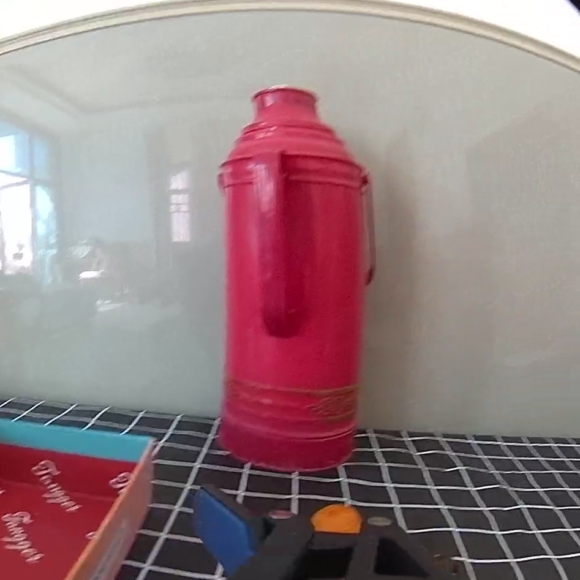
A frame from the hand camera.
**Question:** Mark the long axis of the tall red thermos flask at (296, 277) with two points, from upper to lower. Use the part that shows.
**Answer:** (288, 86) and (278, 469)

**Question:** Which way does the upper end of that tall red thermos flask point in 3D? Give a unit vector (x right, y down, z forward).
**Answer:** [0.06, -0.99, -0.09]

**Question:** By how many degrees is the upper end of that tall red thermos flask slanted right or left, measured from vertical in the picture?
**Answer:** right by 2 deg

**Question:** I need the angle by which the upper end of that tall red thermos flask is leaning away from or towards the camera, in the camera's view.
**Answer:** towards by 4 deg

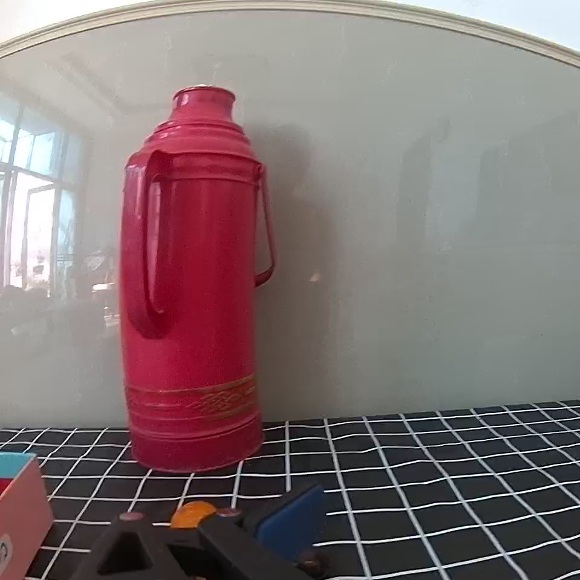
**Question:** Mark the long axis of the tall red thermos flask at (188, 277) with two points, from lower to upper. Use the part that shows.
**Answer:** (197, 471) and (215, 86)

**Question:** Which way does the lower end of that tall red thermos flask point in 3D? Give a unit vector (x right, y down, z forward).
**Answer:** [-0.05, 1.00, 0.06]

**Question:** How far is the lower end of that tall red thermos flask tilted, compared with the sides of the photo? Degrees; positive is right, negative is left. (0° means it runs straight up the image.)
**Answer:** -3

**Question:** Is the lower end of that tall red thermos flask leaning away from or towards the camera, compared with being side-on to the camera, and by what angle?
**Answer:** away by 2 deg

